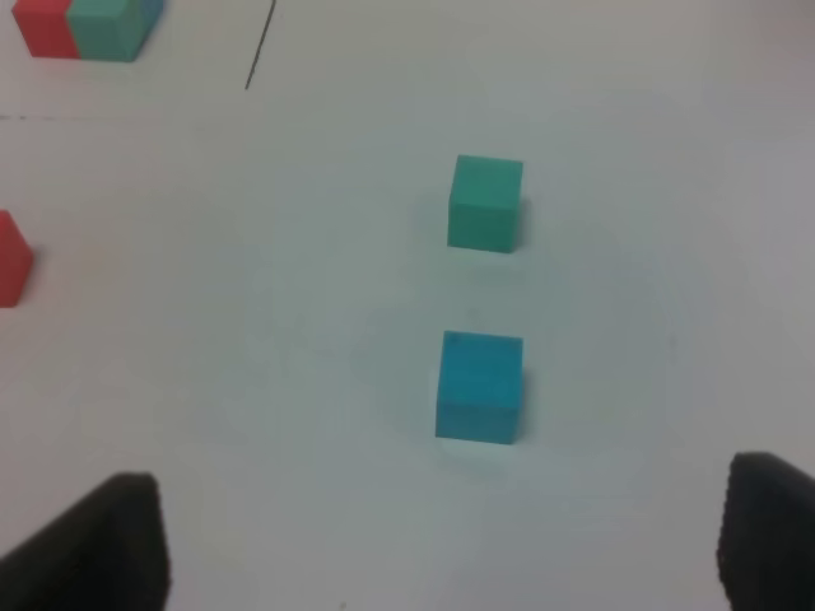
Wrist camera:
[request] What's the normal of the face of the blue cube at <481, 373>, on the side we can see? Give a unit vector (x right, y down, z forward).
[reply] (-0.01, -0.57, -0.82)
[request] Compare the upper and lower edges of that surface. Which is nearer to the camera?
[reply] lower
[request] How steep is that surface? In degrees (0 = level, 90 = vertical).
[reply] 4°
